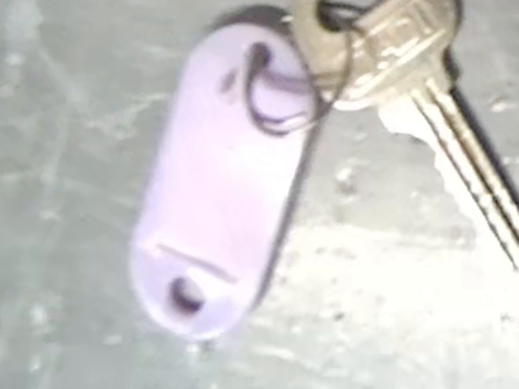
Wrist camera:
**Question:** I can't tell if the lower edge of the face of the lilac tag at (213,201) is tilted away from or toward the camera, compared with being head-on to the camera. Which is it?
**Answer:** Away

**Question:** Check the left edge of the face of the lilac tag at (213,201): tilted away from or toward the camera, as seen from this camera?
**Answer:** Away

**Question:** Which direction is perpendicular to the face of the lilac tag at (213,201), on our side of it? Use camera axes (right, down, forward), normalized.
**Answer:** (-0.48, 0.41, -0.78)

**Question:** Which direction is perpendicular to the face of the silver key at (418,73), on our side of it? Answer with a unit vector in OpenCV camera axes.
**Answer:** (-0.43, 0.36, -0.83)

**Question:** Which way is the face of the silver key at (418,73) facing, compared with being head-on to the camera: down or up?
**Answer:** Down

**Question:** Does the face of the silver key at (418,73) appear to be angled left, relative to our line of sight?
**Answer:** Yes

